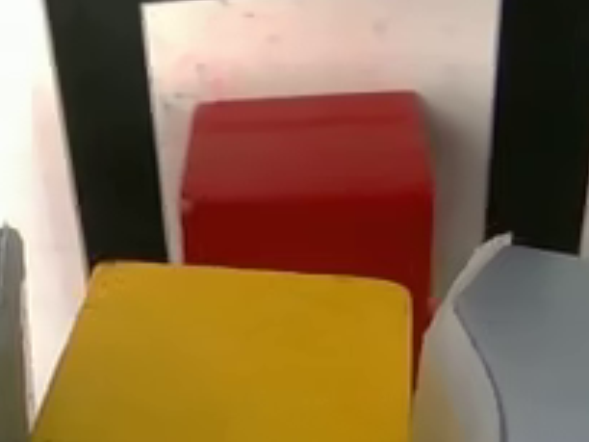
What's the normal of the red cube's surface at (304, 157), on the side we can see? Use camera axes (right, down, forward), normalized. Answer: x=-0.01, y=-0.87, z=-0.49
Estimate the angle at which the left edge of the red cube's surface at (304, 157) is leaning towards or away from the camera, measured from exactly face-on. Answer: away from the camera by 1 degree
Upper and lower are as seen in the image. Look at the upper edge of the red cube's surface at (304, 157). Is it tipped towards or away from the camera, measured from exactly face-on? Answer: away from the camera
